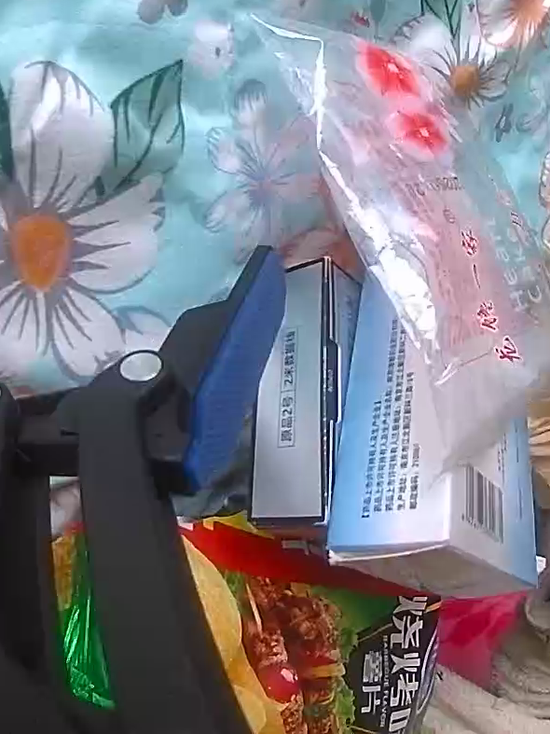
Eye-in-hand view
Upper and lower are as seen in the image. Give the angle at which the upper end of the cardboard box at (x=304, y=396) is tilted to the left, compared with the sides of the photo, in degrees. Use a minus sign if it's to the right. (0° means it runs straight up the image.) -8
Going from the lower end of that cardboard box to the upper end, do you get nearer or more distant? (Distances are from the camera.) More distant.
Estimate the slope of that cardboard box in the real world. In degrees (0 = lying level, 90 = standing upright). 27 deg.
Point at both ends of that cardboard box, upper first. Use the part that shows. (x=325, y=257) and (x=286, y=534)
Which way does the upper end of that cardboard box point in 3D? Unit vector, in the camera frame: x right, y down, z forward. (0.18, -0.92, 0.34)
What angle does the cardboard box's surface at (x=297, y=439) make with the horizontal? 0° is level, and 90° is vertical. 87 deg.
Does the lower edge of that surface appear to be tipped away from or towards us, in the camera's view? Towards us.
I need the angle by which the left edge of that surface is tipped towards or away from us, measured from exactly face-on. 36 deg away from us.
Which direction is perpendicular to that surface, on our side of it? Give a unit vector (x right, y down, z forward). (-0.59, -0.38, -0.71)
